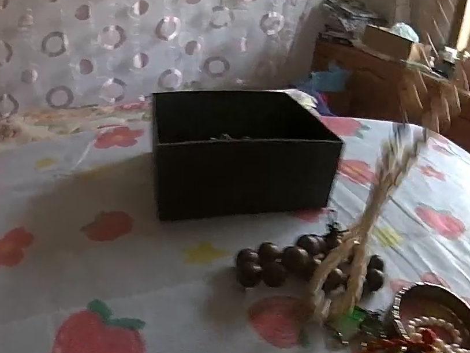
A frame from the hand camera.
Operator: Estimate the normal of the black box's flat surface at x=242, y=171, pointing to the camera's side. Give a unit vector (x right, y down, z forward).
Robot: [0.23, 0.48, -0.85]
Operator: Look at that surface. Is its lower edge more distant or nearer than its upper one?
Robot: More distant.
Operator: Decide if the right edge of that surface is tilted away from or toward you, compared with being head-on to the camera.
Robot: Away.
